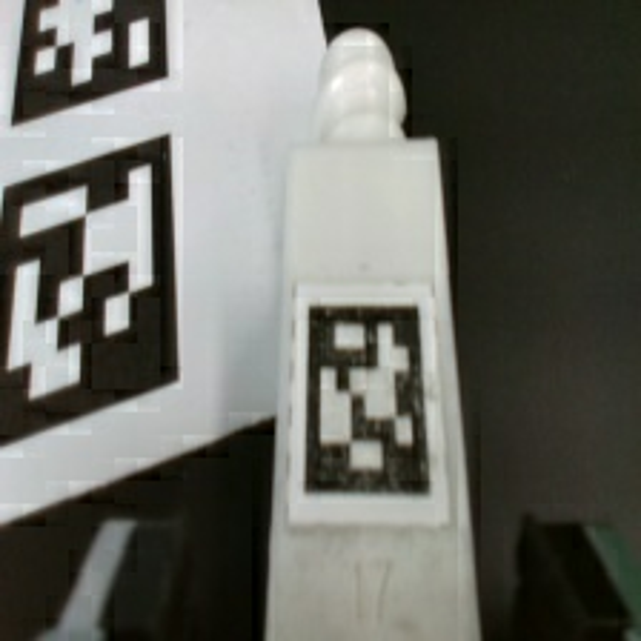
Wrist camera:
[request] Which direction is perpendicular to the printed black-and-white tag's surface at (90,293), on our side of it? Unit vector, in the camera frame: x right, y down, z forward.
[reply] [-0.03, -0.52, -0.85]
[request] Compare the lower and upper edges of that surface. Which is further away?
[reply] Upper.
